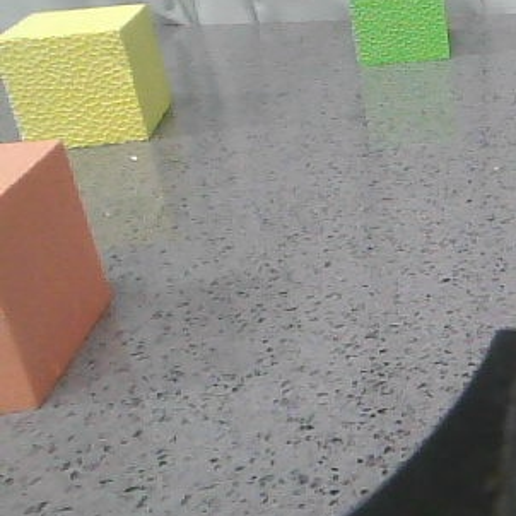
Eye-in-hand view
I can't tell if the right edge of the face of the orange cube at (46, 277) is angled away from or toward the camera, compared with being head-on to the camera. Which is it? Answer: Away
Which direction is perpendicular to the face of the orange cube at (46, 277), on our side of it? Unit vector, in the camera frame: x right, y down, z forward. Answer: [0.96, -0.07, -0.27]
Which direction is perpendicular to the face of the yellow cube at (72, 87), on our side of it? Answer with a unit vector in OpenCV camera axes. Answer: [-0.05, 0.49, -0.87]
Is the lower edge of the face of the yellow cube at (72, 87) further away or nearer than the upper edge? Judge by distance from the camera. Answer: Further away
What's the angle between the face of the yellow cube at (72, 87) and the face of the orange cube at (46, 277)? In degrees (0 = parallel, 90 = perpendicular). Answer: 81 degrees
